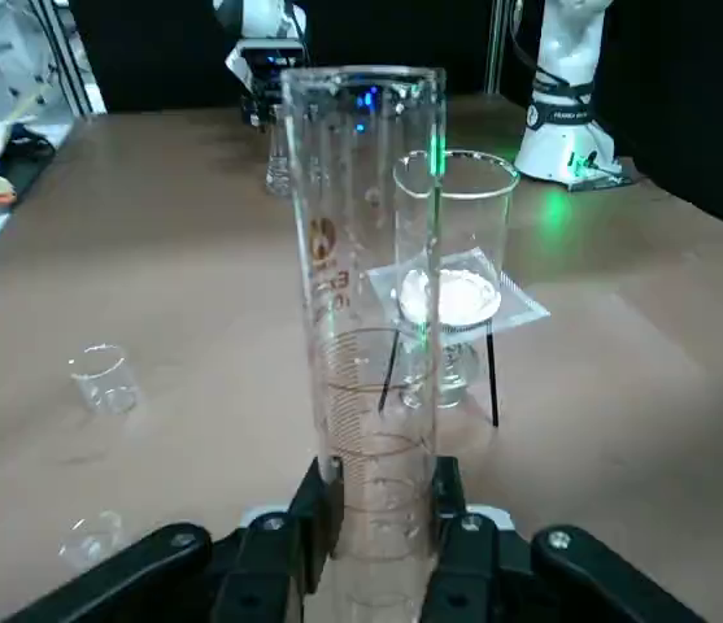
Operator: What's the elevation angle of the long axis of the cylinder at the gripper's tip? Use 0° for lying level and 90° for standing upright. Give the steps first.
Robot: Ends: lower x=394, y=621; upper x=360, y=66
Axis, upper to lower (right, down, forward): [0.07, 0.94, 0.34]
Up: [-0.04, -0.80, -0.60]
Result: 73 deg
